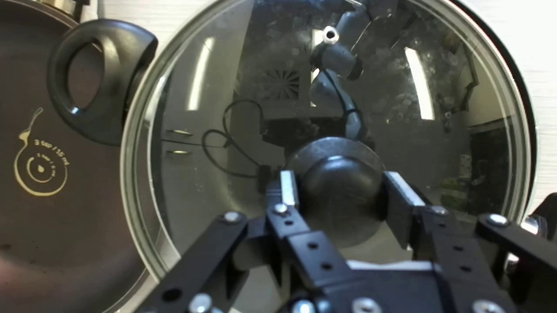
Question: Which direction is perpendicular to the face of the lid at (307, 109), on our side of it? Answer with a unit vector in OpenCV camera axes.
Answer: x=0.00, y=0.19, z=-0.98

